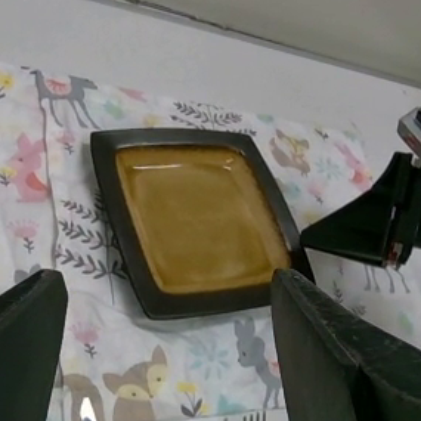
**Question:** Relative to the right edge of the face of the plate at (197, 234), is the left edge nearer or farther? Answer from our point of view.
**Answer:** Nearer

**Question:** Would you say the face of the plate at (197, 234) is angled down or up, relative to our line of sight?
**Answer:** Up

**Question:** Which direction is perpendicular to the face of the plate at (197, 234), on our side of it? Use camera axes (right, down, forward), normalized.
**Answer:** [0.45, -0.53, -0.72]

